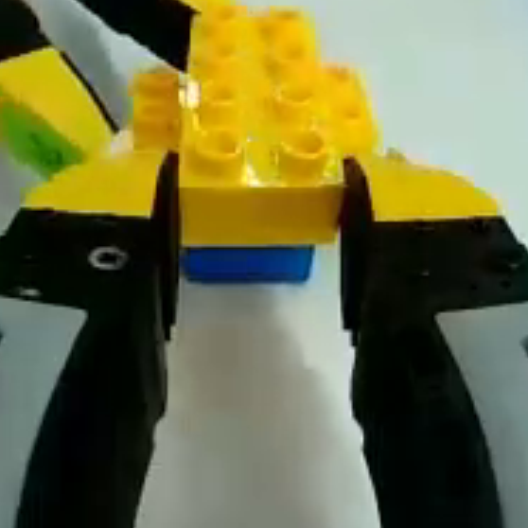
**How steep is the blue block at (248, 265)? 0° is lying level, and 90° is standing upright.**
1°

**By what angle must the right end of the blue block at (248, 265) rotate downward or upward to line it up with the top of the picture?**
0°

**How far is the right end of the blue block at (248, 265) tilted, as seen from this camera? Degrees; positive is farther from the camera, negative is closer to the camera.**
6

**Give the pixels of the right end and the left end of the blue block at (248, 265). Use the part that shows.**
(314, 264) and (182, 264)

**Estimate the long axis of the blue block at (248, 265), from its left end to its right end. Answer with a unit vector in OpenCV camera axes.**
x=0.99, y=-0.01, z=0.13

